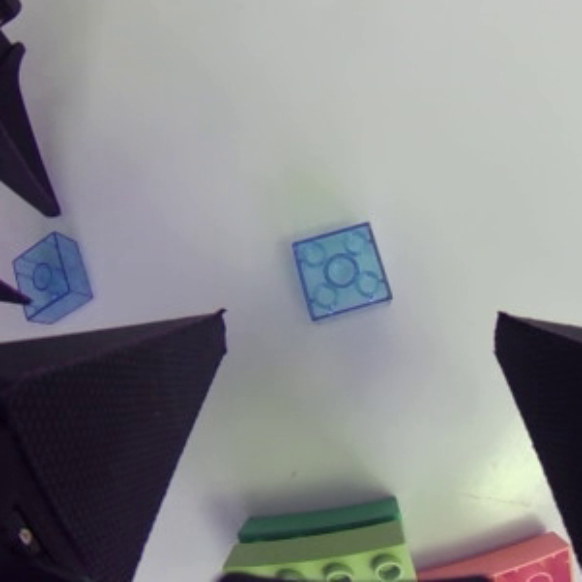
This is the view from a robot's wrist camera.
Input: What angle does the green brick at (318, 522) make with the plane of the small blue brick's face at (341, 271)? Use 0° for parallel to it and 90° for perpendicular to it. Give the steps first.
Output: Ends: left (237, 531); right (398, 507)
Axis, right to left (right, down, forward): [-0.97, 0.20, 0.11]
Other normal: [-0.19, -0.14, -0.97]
Result: 3 deg
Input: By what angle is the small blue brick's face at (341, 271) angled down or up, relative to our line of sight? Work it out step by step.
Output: Normal (right, down, forward): [-0.19, -0.14, -0.97]
Result: 10 deg up
